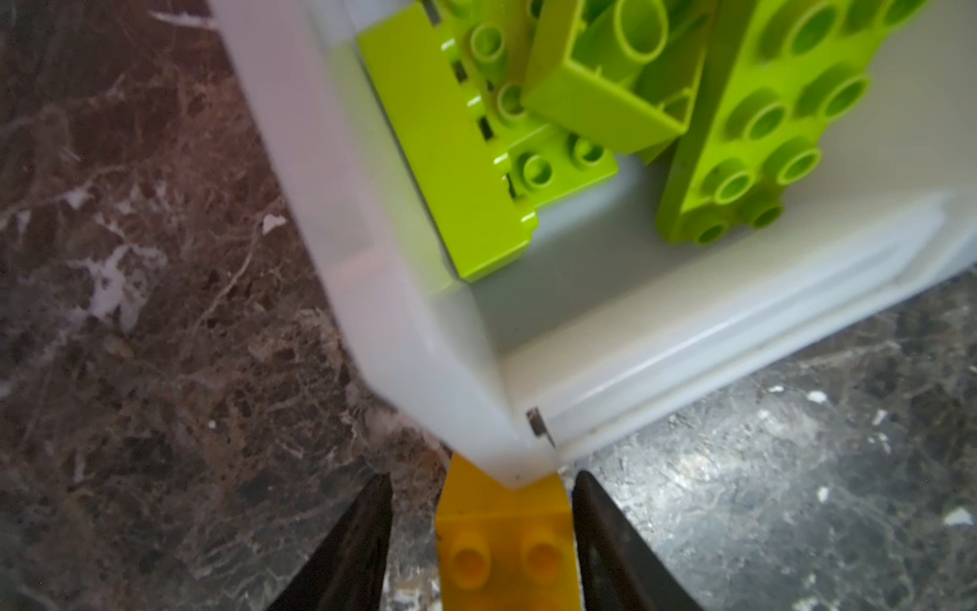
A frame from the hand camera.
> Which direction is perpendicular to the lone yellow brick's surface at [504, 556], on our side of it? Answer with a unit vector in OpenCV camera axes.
[-0.03, -0.01, -1.00]
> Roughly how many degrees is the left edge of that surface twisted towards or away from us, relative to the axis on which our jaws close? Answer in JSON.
{"direction": "away", "degrees": 4}
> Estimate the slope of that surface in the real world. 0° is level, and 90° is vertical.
1 deg
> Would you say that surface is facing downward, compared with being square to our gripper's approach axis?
no
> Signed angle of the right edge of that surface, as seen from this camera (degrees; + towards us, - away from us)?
0
